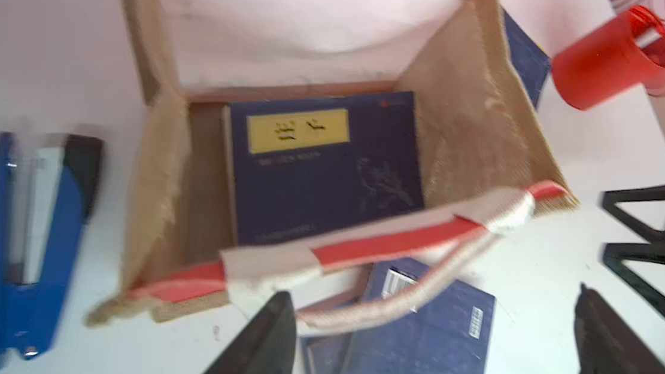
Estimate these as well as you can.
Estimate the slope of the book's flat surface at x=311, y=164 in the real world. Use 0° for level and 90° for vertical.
10°
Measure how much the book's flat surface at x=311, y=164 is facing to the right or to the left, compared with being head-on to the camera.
17° right
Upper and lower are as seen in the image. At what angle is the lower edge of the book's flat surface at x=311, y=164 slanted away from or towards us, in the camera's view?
5° towards
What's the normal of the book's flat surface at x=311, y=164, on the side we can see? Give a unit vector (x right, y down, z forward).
x=0.34, y=-0.04, z=-0.94
